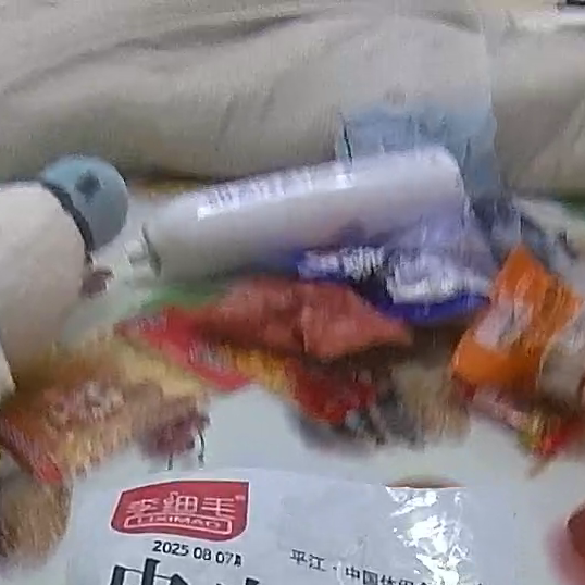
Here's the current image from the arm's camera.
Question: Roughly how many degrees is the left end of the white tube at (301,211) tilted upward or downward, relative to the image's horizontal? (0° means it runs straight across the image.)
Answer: 13° down.

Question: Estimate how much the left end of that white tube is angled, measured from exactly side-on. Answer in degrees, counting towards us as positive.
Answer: 16

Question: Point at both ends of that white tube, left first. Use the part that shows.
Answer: (142,254) and (462,180)

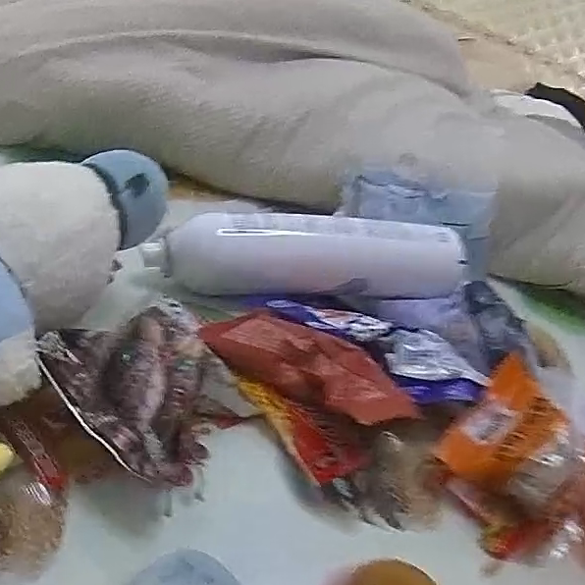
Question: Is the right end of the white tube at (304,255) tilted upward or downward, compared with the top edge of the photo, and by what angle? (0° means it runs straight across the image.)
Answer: 3° down.

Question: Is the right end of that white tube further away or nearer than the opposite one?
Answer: Further away.

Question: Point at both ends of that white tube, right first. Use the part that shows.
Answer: (466,270) and (141,253)

